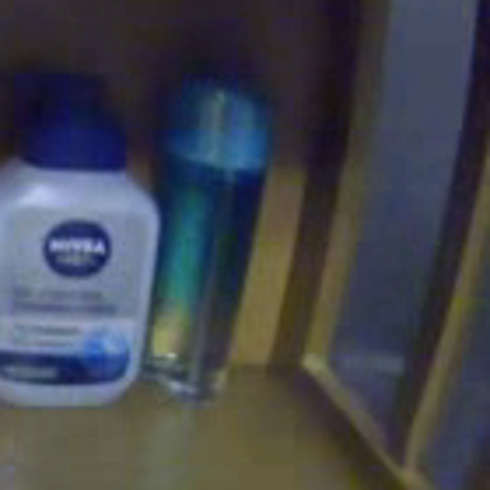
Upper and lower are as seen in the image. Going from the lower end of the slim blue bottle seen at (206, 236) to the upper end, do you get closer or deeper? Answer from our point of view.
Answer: Closer
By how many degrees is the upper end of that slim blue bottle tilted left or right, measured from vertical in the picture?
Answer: Right by 8 degrees
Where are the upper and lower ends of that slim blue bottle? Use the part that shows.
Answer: (222, 75) and (180, 399)
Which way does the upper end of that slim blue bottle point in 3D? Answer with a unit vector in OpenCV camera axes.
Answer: [0.17, -0.89, -0.42]
